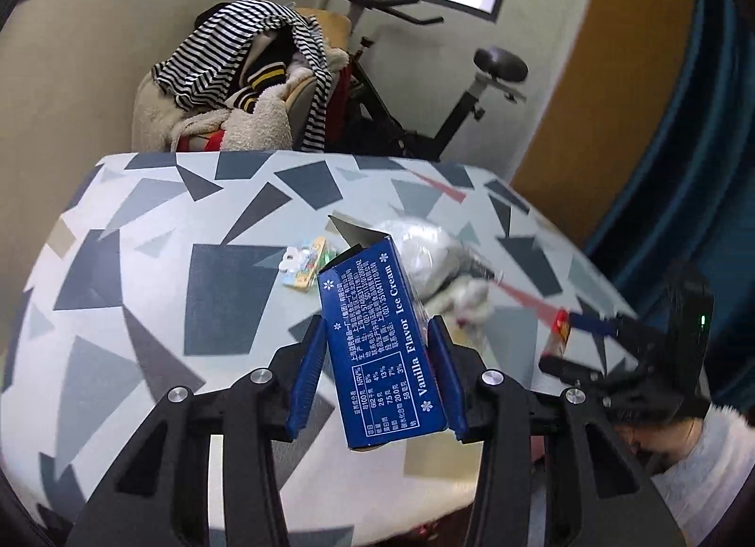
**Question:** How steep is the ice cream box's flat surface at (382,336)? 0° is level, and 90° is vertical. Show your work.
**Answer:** Normal (right, down, forward): x=-0.46, y=-0.47, z=-0.75
Up: x=0.24, y=-0.67, z=-0.70
Result: 42°.

